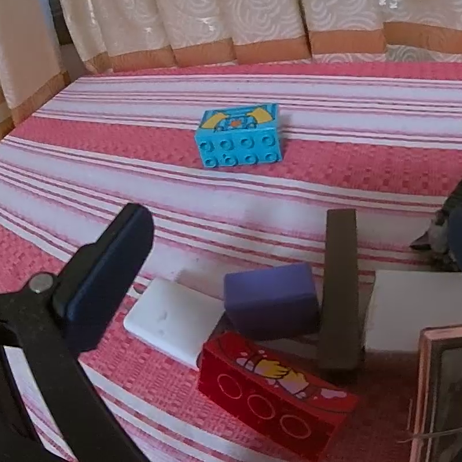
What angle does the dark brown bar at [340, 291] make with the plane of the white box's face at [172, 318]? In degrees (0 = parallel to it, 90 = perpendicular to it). 2°
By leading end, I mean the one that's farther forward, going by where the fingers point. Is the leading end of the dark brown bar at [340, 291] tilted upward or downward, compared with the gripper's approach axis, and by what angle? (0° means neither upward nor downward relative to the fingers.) 14° up
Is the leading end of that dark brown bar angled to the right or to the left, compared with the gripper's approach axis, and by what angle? 5° right
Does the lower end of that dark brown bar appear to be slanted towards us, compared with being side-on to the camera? yes
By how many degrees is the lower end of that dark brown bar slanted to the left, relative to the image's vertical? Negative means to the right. 0
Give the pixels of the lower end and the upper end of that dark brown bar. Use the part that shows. [339, 372] and [339, 209]
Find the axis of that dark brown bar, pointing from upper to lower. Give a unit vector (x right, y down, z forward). x=-0.22, y=0.75, z=-0.62
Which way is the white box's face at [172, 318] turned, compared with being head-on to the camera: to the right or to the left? left
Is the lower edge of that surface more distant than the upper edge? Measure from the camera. no
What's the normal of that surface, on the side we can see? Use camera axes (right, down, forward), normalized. x=-0.26, y=-0.63, z=-0.73
